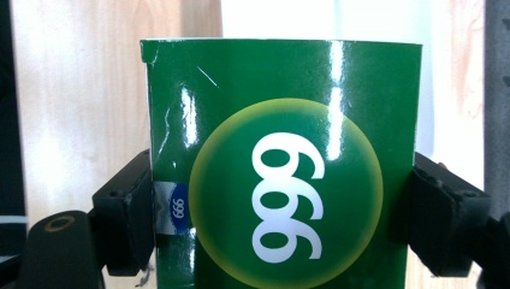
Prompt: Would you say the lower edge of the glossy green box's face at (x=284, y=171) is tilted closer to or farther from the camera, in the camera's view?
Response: Farther

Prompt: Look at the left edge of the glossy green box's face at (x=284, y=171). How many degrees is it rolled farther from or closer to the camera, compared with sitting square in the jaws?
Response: Closer by 1°

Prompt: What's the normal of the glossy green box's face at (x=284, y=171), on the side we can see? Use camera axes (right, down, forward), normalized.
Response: [0.02, 0.15, -0.99]

